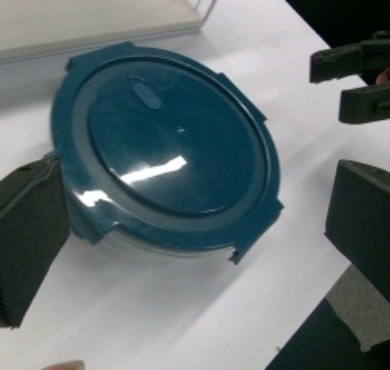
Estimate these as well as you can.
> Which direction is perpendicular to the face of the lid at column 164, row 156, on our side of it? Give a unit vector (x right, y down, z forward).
(0.40, -0.47, -0.79)
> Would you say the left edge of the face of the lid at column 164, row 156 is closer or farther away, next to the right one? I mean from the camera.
Closer.
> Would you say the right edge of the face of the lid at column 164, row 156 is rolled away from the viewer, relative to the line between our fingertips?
Yes.
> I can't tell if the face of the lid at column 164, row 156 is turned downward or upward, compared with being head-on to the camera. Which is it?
Up.
